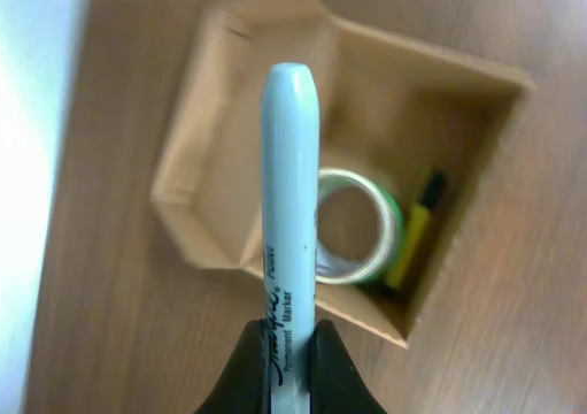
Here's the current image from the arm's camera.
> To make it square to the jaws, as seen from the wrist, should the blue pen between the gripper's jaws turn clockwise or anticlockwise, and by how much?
Turn it 1° anticlockwise.
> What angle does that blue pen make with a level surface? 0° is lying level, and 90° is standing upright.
12°.
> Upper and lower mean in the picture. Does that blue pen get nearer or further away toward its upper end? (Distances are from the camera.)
Nearer.
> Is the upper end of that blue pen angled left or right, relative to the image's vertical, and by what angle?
1° right.
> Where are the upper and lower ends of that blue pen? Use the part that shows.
[295, 63] and [286, 413]
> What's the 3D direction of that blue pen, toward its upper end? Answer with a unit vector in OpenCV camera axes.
(0.03, -0.95, -0.31)
